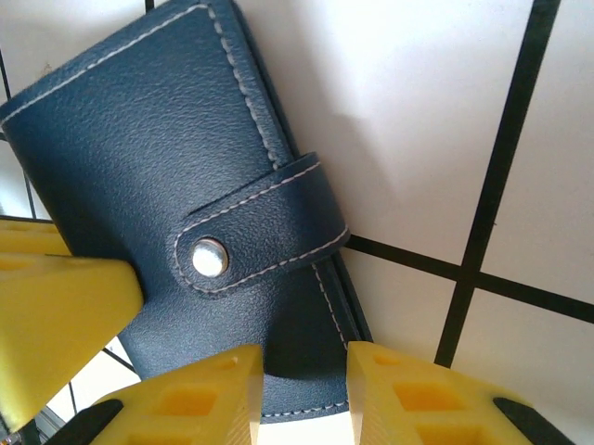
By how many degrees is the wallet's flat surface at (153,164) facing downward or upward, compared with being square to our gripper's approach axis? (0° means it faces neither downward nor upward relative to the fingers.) Upward by 8 deg.
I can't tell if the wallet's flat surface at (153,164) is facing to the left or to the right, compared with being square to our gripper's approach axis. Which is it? To the left.
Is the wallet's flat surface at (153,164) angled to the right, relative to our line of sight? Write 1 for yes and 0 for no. 0
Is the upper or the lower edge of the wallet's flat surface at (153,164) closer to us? The upper edge.
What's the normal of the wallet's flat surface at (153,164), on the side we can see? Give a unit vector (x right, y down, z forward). (-0.26, 0.30, -0.92)
